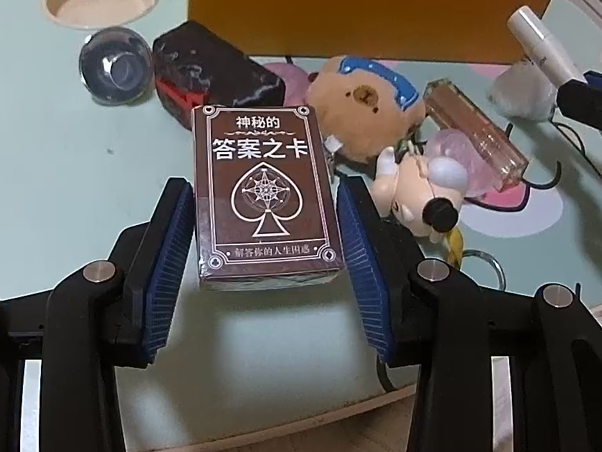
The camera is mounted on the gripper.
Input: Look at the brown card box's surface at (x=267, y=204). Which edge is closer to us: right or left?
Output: Left.
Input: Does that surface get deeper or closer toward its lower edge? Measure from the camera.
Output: Closer.
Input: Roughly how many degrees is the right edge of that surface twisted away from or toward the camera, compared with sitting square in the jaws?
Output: Away by 6 degrees.
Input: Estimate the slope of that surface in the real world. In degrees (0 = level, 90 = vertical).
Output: 13 degrees.
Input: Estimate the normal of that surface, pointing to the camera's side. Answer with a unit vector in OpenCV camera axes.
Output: x=0.20, y=-0.29, z=-0.93
